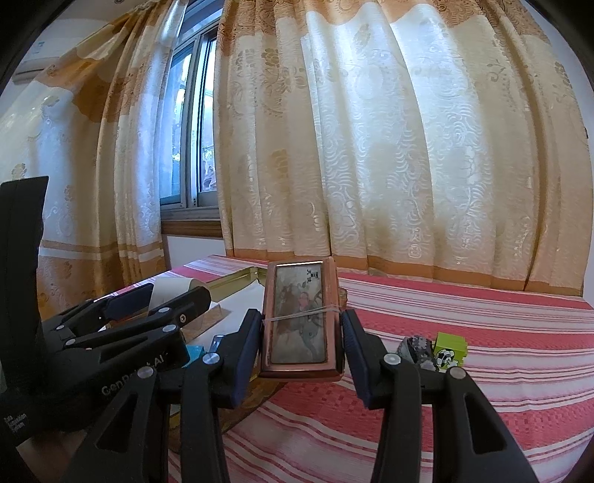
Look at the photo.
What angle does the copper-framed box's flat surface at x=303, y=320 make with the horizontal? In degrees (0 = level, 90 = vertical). 35°
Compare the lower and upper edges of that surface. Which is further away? upper
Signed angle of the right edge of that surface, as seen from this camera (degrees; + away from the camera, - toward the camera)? -8
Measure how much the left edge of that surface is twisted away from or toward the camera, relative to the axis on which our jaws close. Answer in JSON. {"direction": "away", "degrees": 9}
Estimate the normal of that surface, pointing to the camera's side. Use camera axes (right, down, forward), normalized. (-0.16, -0.68, -0.72)
